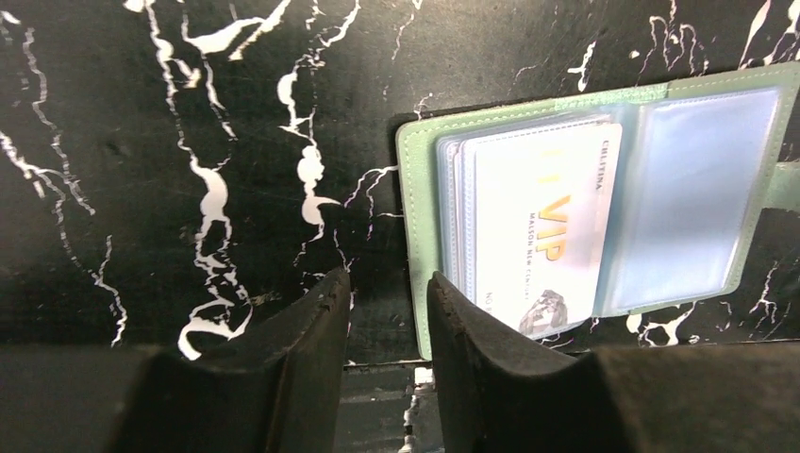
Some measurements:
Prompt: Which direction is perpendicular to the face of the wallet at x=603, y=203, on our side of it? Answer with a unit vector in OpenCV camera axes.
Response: x=0.21, y=0.43, z=-0.88

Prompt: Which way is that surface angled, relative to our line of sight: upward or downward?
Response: Downward

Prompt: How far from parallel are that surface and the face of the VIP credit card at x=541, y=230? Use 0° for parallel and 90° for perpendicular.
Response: 1°

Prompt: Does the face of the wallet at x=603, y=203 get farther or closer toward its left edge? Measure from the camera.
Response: Closer

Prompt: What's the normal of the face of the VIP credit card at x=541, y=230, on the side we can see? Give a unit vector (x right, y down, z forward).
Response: x=0.19, y=0.45, z=-0.87

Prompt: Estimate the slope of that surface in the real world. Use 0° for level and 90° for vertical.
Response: 1°

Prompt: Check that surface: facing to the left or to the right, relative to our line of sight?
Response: To the right

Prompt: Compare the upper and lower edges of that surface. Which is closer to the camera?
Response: The upper edge

